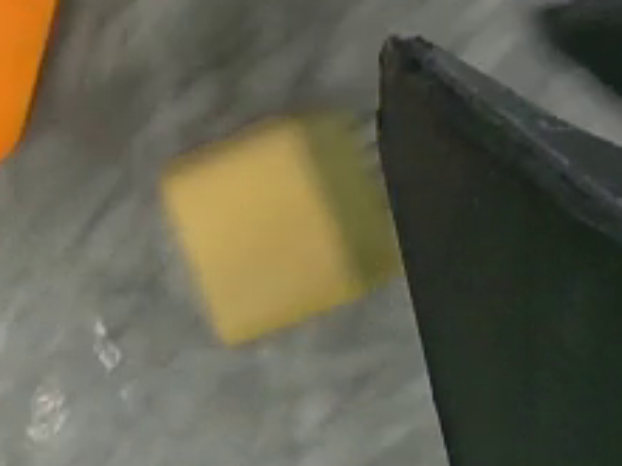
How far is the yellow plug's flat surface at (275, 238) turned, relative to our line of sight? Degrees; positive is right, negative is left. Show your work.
Normal (right, down, forward): x=0.23, y=0.17, z=-0.96
Result: 12
